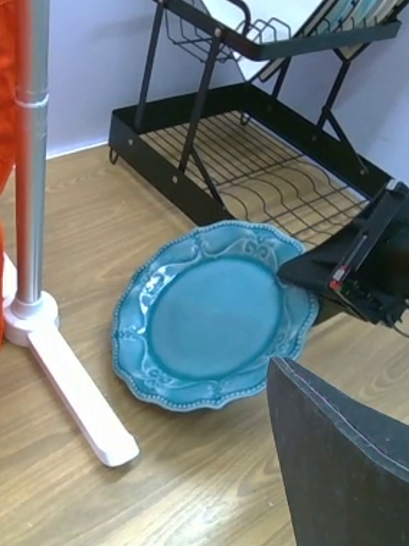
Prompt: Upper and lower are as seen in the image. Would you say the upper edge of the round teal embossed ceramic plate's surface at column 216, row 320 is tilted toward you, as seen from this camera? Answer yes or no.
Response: No.

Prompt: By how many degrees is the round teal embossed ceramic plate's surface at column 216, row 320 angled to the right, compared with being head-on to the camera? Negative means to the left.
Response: -20

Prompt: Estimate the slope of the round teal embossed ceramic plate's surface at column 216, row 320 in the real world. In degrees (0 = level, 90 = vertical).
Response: 42 degrees.

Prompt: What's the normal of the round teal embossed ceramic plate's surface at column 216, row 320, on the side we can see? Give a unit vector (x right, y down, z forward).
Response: [-0.34, -0.33, -0.88]

